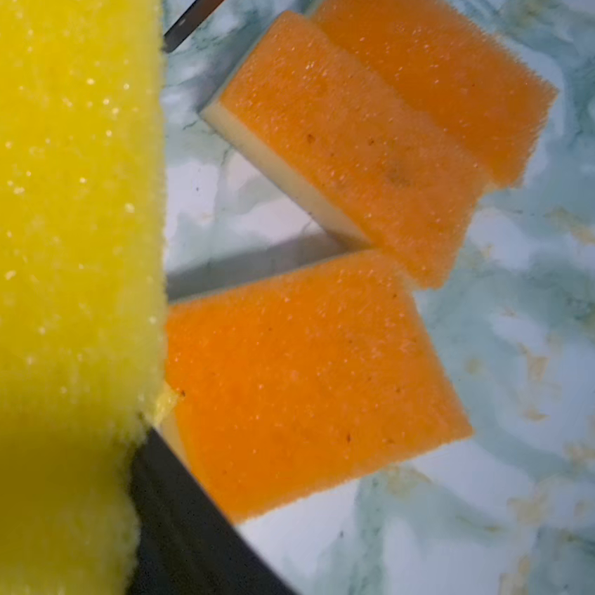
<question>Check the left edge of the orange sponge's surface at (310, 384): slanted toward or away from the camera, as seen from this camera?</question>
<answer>Toward the camera</answer>
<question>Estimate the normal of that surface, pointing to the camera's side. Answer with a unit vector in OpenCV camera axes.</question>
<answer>x=0.65, y=-0.10, z=-0.75</answer>
